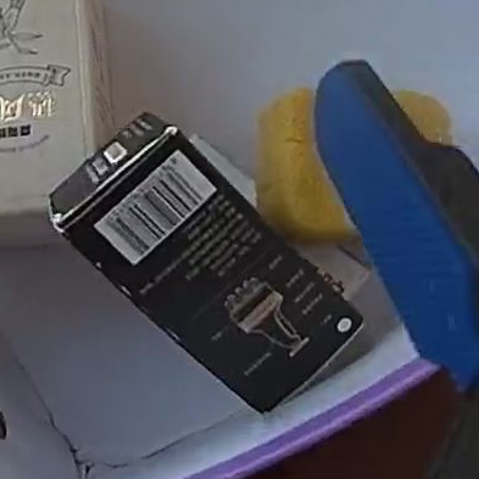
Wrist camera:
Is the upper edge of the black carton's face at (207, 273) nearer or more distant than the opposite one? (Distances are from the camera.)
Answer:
nearer
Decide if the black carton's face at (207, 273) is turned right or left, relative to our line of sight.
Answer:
right
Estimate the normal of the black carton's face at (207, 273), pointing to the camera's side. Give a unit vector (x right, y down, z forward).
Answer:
(0.27, 0.30, -0.91)
